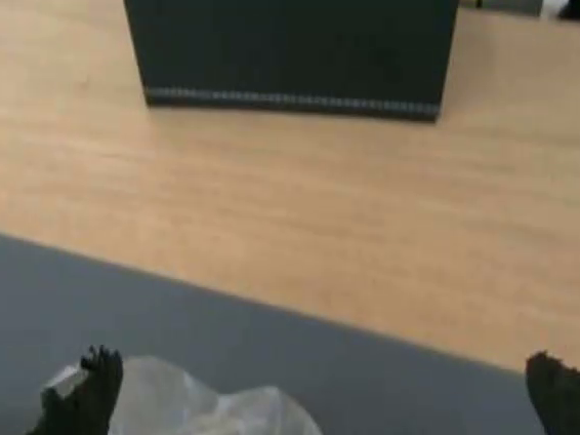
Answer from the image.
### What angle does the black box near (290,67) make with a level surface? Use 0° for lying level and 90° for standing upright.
1°

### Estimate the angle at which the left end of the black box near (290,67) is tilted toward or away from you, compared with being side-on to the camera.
away by 8°

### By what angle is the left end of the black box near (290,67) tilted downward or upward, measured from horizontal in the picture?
up by 2°

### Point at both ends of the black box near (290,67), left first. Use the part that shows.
(130,62) and (450,73)

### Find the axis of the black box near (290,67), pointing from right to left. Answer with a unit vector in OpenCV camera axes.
[-0.99, -0.05, 0.12]

